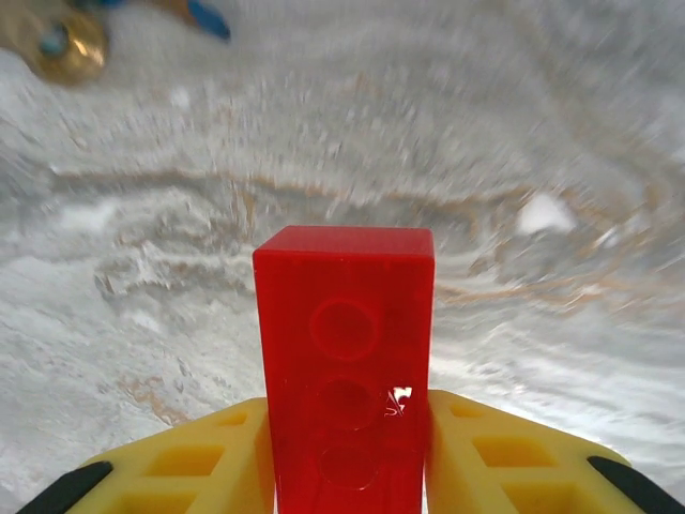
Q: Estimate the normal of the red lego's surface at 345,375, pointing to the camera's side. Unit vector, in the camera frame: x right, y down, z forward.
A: [-0.15, 0.24, -0.96]
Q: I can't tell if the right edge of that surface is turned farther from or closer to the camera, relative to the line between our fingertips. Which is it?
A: Closer.
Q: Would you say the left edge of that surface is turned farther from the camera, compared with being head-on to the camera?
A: Yes.
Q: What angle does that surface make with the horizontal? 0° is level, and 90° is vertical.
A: 10°.
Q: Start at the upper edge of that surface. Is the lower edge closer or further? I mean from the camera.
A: Further.
